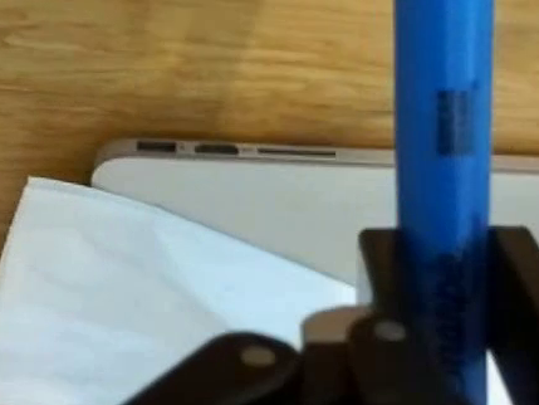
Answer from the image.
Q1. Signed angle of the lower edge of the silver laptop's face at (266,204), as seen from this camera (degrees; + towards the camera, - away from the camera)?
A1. -44

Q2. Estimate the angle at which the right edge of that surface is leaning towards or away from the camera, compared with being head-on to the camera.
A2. Away from the camera by 6 degrees

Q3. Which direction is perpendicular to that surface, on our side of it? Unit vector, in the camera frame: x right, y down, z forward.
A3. [0.08, 0.69, -0.72]

